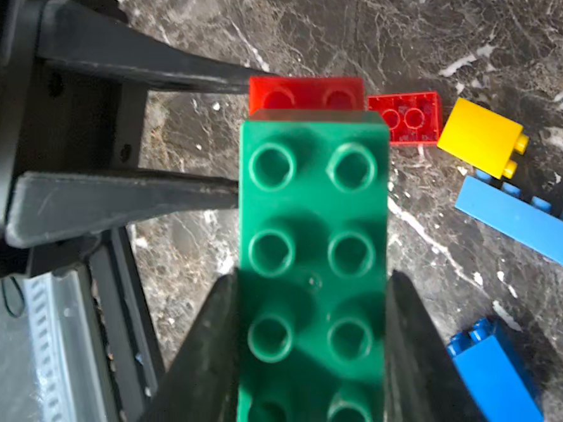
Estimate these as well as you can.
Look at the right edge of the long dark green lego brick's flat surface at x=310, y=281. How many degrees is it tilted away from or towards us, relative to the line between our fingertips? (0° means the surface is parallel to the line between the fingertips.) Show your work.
Normal (right, down, forward): x=-0.03, y=0.17, z=-0.98
Line between the fingertips: x=1.00, y=0.02, z=-0.05
Result: 2 degrees away from us
